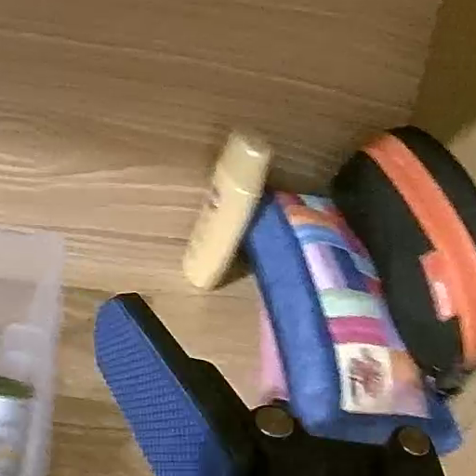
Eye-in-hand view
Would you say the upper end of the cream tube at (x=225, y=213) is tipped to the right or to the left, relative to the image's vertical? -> to the right
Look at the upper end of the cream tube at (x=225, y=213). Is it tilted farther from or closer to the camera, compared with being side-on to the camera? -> closer to the camera
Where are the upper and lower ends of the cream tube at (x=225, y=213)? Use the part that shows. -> (x=249, y=135) and (x=197, y=290)
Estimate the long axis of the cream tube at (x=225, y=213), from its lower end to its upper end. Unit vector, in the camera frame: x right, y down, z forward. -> x=0.31, y=-0.80, z=-0.52
